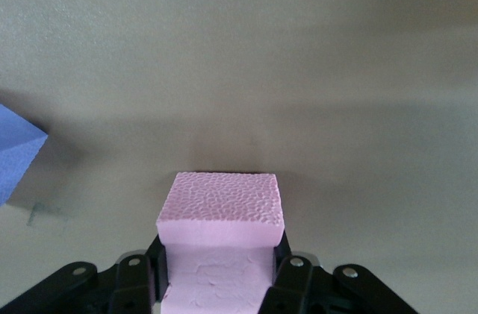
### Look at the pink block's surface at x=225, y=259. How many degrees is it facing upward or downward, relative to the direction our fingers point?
11° down

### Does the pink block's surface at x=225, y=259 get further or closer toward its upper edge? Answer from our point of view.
Closer

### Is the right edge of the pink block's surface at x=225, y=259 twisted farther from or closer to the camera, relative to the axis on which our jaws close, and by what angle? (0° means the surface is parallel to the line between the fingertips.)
2° farther

